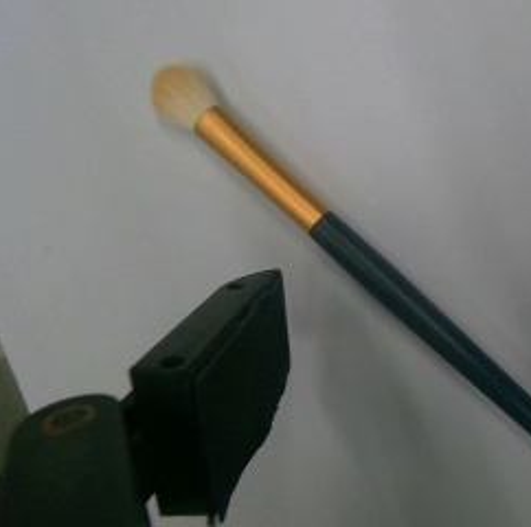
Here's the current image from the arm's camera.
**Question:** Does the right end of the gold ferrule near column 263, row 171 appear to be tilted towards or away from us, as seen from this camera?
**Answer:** towards us

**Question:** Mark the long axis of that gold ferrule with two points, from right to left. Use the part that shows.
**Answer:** column 317, row 222 and column 203, row 114

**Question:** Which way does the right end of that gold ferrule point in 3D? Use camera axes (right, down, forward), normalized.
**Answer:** x=0.70, y=0.69, z=-0.18

